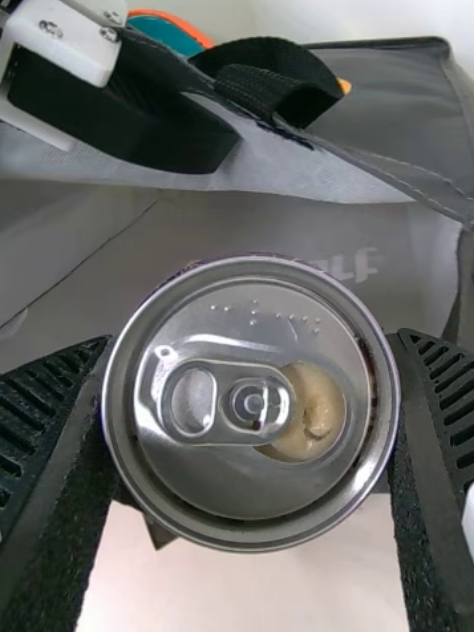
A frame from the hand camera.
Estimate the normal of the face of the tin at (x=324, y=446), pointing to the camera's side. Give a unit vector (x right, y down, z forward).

(-0.09, -0.15, -0.99)

